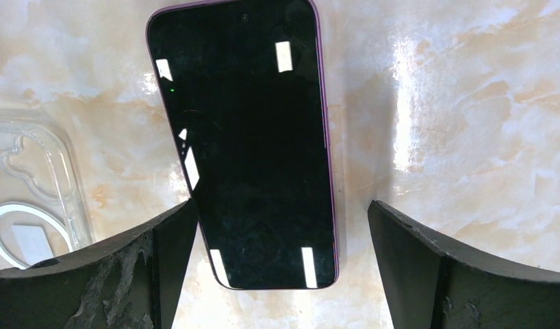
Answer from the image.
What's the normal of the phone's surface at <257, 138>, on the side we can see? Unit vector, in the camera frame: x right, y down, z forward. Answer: x=-0.11, y=0.39, z=-0.91
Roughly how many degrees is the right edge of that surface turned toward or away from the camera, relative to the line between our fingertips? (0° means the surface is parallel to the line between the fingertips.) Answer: 5° toward
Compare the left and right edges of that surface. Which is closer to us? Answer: right
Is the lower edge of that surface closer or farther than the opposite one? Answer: farther
